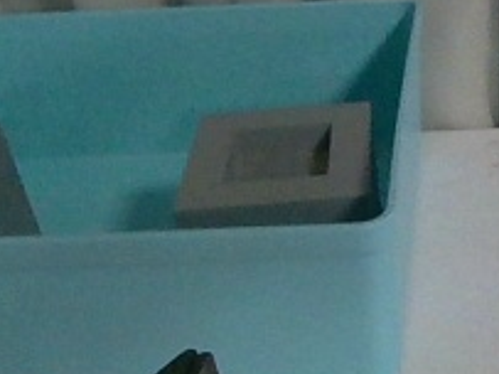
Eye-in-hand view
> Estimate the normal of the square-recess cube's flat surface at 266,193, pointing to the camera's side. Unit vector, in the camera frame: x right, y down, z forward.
[-0.14, -0.83, -0.54]
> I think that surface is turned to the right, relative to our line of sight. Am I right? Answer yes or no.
no
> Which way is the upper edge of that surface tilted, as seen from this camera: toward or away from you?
away from me
